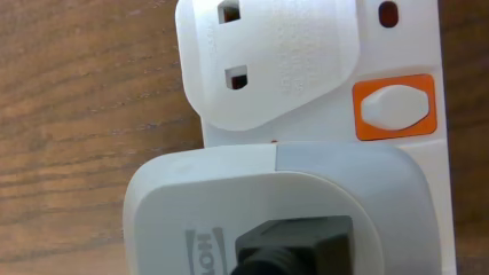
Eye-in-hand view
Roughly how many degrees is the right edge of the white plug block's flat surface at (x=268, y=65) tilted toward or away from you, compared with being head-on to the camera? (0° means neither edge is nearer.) Toward me by 6 deg.
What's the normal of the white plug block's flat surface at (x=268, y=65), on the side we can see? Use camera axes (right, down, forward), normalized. (-0.17, -0.04, -0.99)
